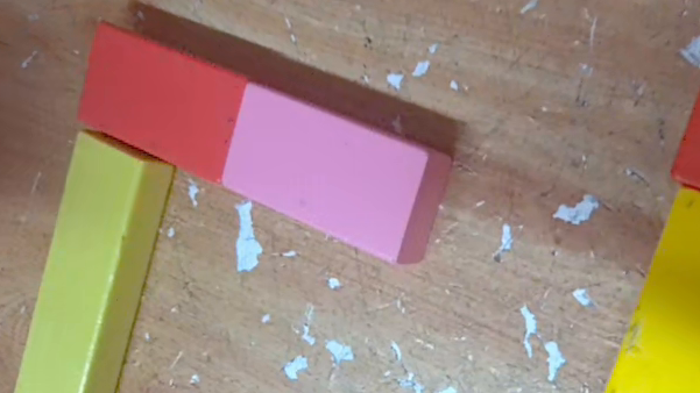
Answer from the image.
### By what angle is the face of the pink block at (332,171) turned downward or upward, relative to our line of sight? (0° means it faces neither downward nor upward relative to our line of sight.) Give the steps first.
Normal (right, down, forward): (-0.52, -0.05, -0.85)
Result: 5 degrees upward.

